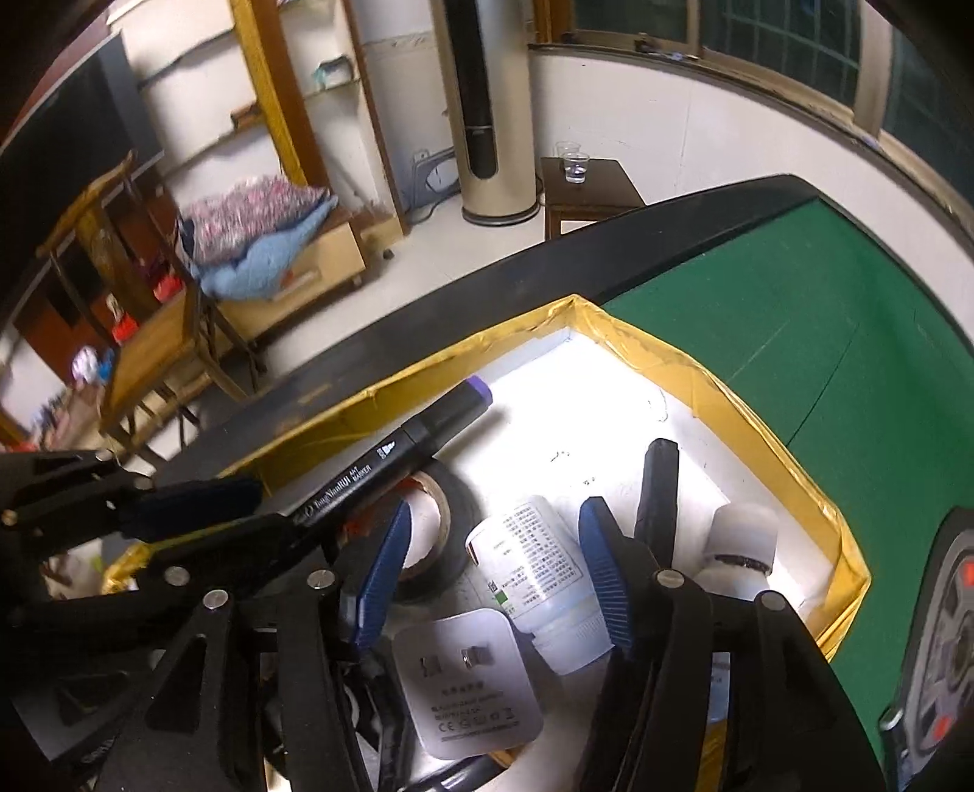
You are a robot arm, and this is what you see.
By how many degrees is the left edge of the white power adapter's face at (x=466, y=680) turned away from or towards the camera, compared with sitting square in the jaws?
4 degrees away

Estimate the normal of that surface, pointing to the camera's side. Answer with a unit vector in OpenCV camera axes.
[-0.07, -0.57, -0.82]

